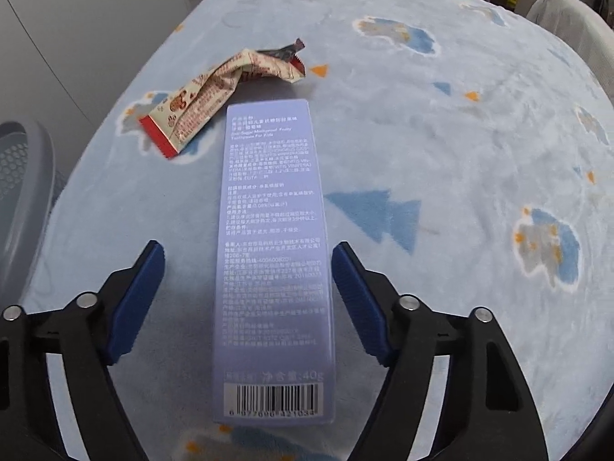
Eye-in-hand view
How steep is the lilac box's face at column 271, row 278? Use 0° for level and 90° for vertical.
3°

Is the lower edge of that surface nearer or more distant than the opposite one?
nearer

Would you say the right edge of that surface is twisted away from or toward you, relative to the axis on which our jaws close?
toward me

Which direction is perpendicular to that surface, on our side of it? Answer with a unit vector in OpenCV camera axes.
x=-0.01, y=-0.36, z=-0.93

